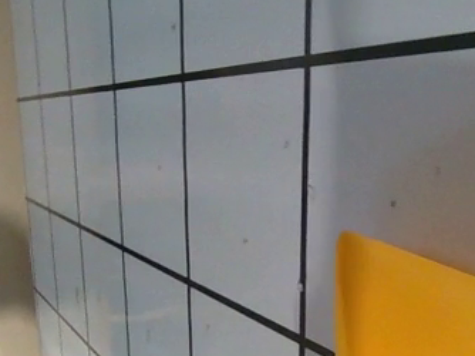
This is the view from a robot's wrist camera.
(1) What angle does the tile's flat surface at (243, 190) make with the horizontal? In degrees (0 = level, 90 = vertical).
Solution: 0 degrees
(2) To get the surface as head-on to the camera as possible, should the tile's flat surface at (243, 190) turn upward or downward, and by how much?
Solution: turn it 6 degrees up
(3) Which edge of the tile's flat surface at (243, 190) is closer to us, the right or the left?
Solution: right
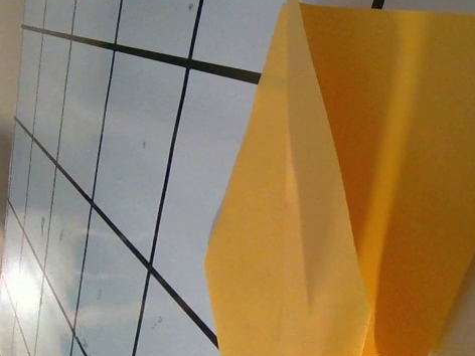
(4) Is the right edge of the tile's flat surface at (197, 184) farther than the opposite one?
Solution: no
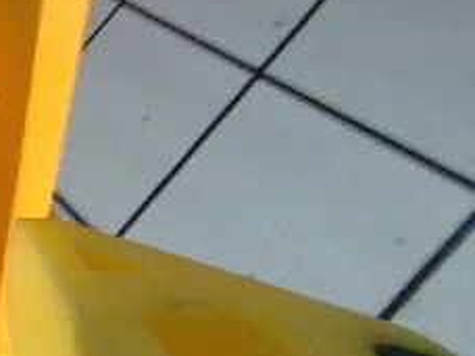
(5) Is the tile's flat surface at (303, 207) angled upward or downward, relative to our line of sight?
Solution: up
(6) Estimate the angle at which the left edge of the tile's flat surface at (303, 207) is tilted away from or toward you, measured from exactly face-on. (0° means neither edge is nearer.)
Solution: 27 degrees away
